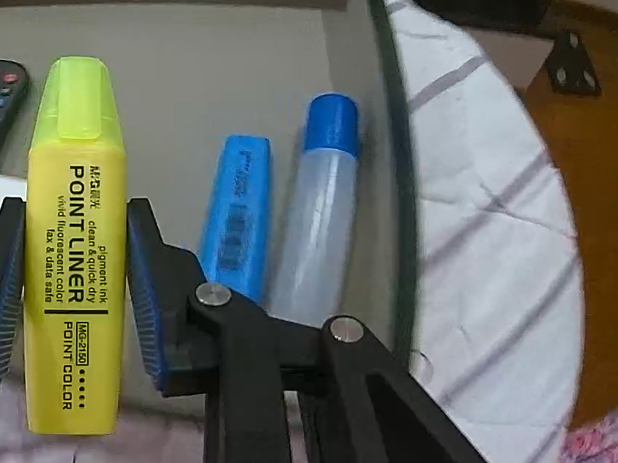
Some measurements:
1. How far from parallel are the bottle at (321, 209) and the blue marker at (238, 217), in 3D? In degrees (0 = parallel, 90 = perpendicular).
10°
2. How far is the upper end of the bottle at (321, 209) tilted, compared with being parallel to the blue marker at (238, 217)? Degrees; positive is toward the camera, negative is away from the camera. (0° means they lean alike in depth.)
8
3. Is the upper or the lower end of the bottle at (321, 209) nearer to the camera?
lower
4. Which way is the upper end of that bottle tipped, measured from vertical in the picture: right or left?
right
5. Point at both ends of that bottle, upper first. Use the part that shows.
(333, 93) and (297, 323)
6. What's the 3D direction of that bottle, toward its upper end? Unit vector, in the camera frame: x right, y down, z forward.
[0.15, -0.96, 0.25]
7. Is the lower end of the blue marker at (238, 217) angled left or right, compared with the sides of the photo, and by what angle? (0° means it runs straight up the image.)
8° left
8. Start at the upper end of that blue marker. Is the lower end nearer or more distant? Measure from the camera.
nearer
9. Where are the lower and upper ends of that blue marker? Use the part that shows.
(225, 299) and (247, 135)
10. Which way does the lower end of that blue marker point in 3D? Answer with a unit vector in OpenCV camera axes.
[-0.04, 0.92, -0.38]
